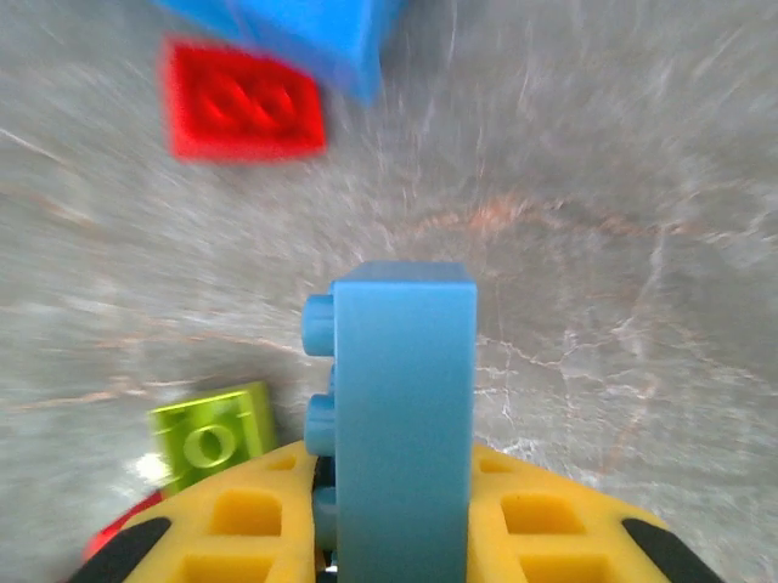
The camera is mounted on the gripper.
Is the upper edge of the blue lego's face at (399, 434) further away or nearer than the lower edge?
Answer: Nearer
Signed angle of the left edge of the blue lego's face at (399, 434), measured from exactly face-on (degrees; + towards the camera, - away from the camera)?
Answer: -3
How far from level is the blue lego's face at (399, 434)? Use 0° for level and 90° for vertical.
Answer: 8 deg
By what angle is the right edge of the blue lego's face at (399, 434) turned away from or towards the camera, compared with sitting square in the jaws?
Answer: Towards the camera by 4 deg
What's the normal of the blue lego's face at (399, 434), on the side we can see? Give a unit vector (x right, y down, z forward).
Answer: x=-0.07, y=0.12, z=-0.99
